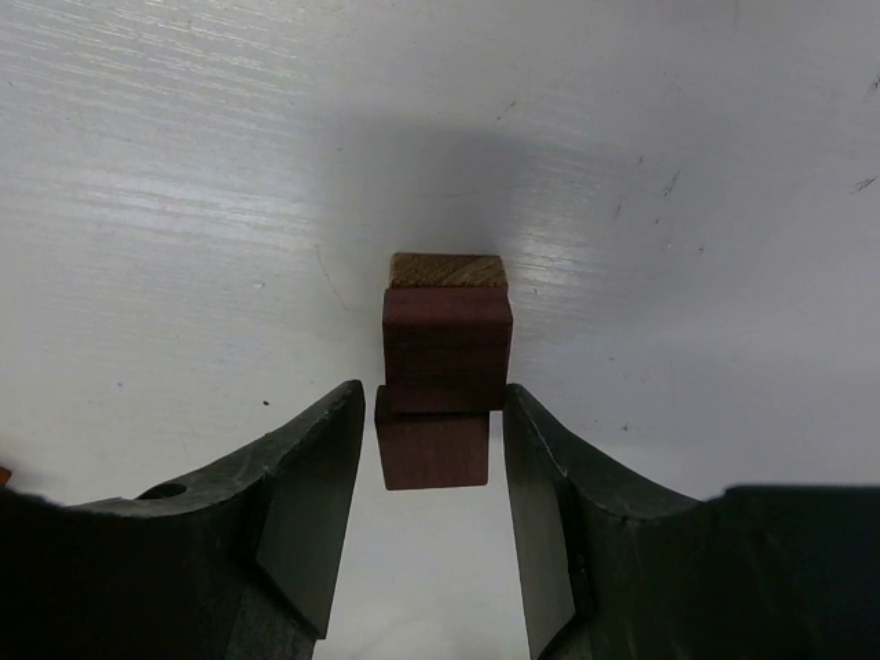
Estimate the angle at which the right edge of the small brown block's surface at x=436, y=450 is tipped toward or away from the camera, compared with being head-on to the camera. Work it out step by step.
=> Normal (right, down, forward): x=0.03, y=0.59, z=-0.80
Result: 2° away from the camera
